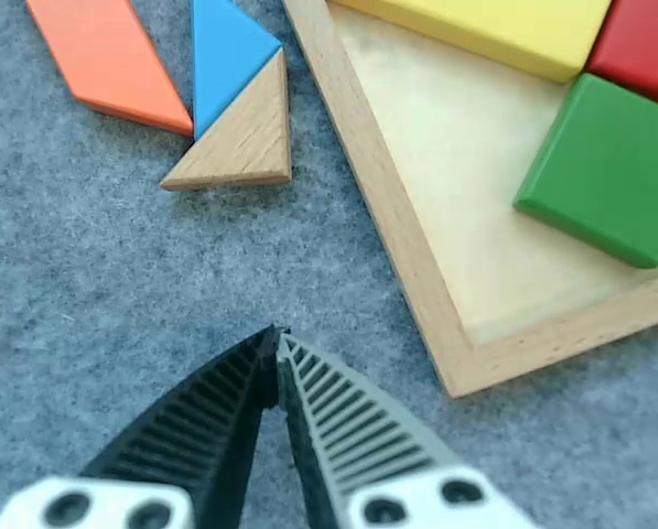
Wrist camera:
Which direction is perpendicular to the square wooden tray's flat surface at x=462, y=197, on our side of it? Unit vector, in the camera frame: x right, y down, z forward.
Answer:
x=-0.06, y=-0.06, z=-1.00
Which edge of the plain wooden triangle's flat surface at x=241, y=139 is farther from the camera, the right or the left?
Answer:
left
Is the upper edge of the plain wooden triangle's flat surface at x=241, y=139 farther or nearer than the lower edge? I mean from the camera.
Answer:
farther
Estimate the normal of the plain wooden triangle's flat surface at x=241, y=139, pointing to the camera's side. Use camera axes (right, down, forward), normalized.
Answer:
x=-0.07, y=-0.12, z=-0.99
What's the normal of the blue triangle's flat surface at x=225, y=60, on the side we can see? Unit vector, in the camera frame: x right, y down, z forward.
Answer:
x=-0.04, y=-0.06, z=-1.00
